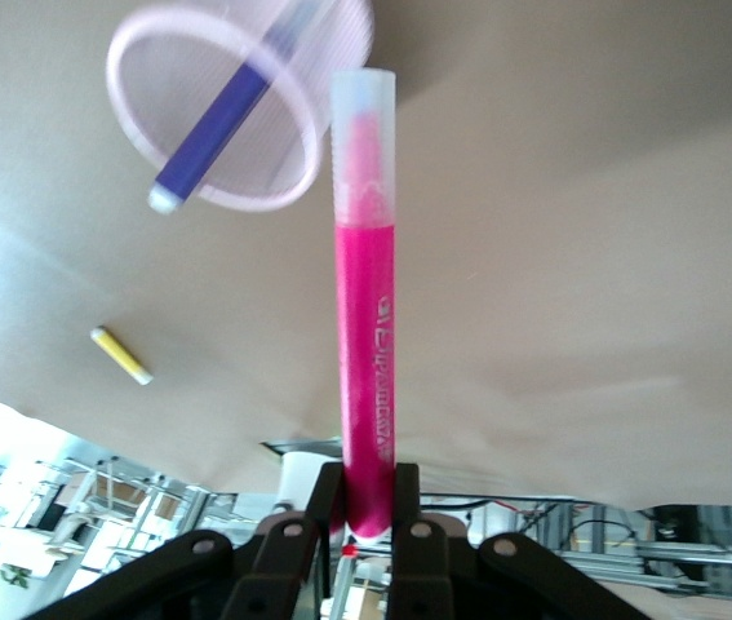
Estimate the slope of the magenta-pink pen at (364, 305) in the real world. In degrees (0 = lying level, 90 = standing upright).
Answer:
37 deg
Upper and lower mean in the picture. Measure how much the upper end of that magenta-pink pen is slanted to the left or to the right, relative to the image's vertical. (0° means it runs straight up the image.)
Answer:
1 deg to the left
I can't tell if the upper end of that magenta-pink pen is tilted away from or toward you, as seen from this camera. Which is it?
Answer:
toward me
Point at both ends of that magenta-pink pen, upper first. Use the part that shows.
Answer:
(361, 69) and (368, 539)
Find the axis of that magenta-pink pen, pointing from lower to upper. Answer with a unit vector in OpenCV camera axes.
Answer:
(-0.01, -0.96, -0.29)
